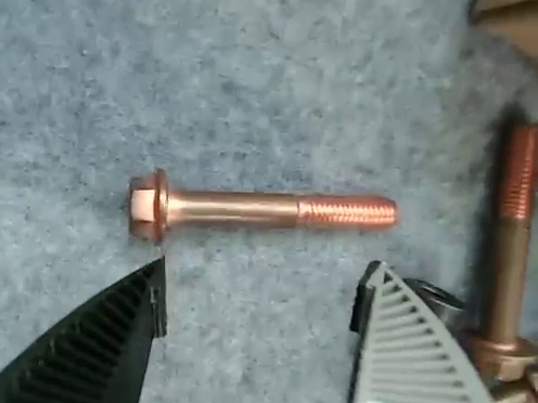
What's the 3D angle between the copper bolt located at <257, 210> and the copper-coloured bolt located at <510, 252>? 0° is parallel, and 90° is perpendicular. 88 degrees
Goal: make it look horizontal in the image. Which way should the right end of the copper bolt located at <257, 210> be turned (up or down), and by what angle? Turn it up by 1 degree
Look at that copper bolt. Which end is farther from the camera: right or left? The right end
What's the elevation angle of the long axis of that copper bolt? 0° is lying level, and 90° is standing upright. 2 degrees
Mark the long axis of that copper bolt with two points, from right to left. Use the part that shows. <395, 213> and <130, 207>
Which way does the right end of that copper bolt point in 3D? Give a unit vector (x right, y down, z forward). [0.97, 0.02, 0.25]
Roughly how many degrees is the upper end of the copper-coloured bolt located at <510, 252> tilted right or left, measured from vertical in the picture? Right by 7 degrees
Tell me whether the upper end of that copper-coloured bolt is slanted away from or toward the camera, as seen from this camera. Toward the camera
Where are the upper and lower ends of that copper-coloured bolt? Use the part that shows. <524, 125> and <495, 381>
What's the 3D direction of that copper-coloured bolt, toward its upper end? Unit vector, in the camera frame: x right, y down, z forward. [0.03, -0.99, -0.16]
